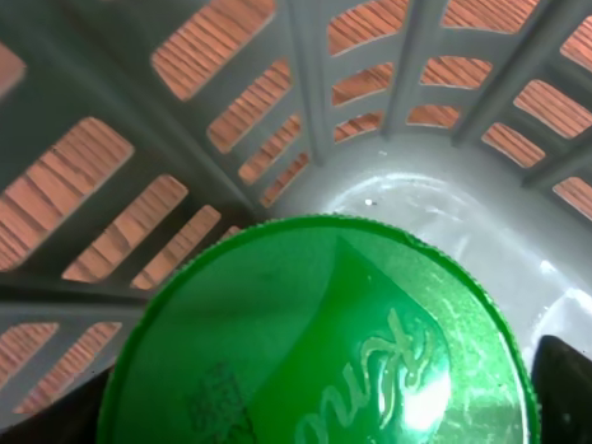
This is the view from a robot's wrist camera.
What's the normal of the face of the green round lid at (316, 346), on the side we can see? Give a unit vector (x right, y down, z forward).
x=-0.04, y=-0.21, z=-0.98

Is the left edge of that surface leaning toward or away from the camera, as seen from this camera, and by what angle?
0 deg.

